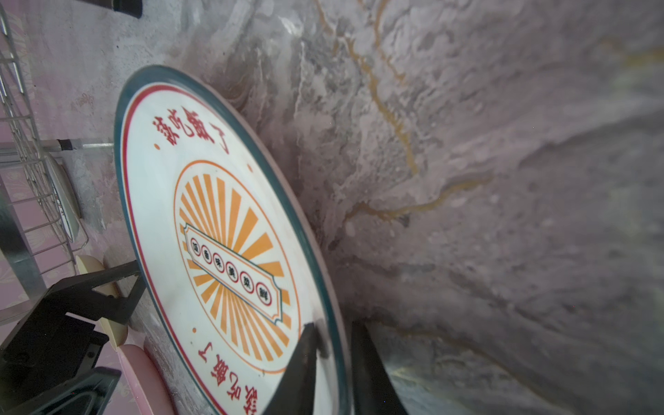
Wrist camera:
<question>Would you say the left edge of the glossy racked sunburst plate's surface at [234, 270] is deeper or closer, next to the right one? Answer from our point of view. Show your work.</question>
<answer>Normal (right, down, forward): x=-0.56, y=0.26, z=-0.78
Result: deeper</answer>
